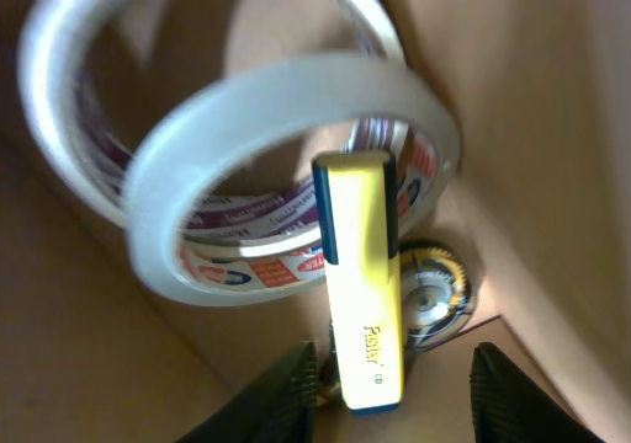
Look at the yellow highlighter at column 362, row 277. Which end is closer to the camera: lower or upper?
Upper

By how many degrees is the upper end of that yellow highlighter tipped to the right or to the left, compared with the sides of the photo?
6 degrees left

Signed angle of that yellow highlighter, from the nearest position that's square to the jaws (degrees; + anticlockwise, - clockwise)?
3

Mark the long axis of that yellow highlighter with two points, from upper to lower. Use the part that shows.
column 350, row 152 and column 376, row 411

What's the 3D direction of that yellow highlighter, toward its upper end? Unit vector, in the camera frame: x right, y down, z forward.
(-0.13, -0.88, -0.45)

